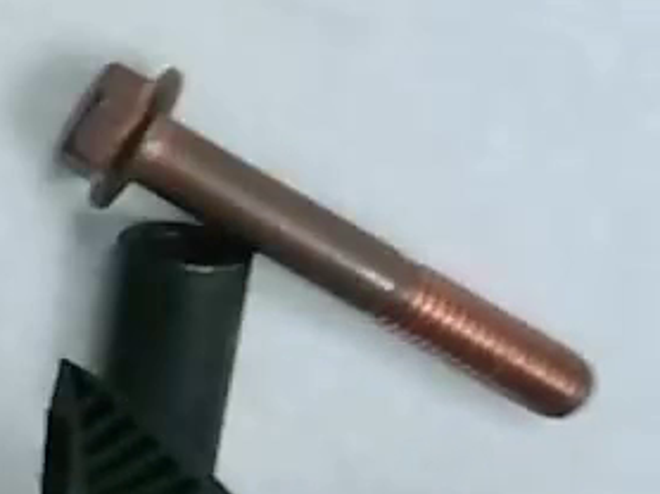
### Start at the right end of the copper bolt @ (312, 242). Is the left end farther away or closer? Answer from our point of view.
Closer.

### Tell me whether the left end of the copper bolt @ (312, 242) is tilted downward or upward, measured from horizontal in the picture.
Up.

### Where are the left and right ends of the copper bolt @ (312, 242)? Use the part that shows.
(77, 108) and (587, 398)

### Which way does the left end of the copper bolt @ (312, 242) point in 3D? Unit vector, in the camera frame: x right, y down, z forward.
[-0.80, -0.49, -0.35]

